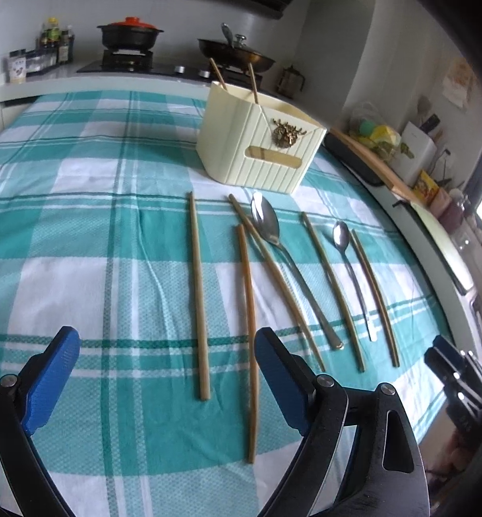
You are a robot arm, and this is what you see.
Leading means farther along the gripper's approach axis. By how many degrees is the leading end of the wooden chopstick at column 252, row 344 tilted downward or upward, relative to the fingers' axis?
36° up.
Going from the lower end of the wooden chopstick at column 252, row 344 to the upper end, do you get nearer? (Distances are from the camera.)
No.
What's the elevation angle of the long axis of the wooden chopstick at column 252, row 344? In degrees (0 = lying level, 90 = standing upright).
0°.
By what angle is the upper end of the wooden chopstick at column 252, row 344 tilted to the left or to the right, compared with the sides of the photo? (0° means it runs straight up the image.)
3° left.
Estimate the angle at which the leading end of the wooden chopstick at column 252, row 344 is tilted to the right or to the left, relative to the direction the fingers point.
8° right.
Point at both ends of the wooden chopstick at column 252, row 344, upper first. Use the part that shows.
column 240, row 224 and column 251, row 463
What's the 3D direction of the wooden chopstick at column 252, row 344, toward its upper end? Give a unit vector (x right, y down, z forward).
x=-0.09, y=-0.76, z=0.64
